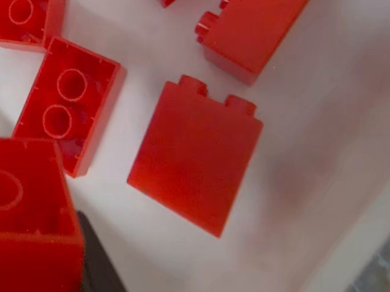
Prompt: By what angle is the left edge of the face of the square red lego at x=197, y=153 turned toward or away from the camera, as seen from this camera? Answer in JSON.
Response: {"direction": "away", "degrees": 4}

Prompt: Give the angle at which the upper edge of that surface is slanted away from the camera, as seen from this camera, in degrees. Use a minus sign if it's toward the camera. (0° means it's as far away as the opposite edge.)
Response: 2

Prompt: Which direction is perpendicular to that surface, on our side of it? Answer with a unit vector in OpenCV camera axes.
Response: x=-0.06, y=-0.04, z=-1.00

